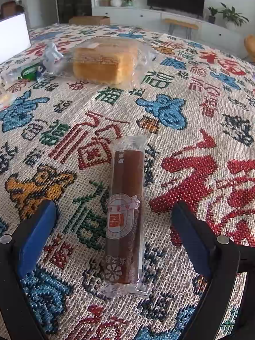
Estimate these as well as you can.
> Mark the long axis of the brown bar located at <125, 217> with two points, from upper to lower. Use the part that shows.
<128, 150> and <120, 283>
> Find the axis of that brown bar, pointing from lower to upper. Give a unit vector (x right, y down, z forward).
(0.03, -0.82, 0.58)
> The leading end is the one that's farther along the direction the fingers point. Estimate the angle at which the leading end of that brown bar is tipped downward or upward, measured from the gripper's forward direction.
36° up
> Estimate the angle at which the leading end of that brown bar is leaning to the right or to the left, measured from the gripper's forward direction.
6° right
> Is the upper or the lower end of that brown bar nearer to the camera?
lower
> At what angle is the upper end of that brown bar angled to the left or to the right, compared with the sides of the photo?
3° right
